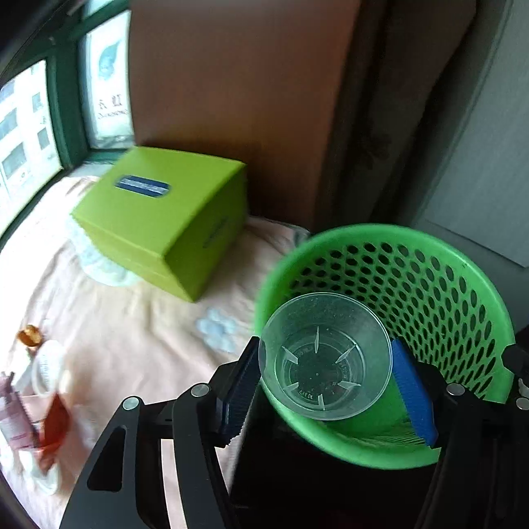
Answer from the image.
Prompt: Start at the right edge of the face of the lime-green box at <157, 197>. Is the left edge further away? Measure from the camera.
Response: yes

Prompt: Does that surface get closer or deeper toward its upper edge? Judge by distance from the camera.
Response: deeper

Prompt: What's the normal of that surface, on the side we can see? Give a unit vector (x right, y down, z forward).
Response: (-0.07, -0.55, -0.83)

